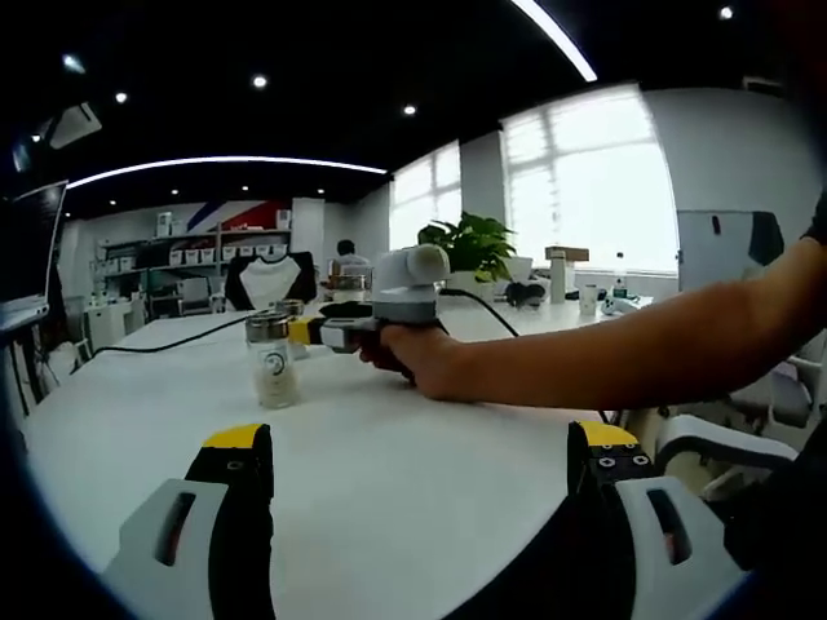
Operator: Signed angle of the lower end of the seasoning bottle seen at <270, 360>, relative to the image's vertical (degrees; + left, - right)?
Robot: -9
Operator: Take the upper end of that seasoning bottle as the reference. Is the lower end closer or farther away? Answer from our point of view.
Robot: Farther away
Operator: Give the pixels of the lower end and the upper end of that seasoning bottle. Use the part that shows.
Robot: <280, 408> and <264, 312>
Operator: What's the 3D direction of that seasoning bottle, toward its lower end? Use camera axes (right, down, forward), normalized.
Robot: x=0.05, y=0.99, z=0.09
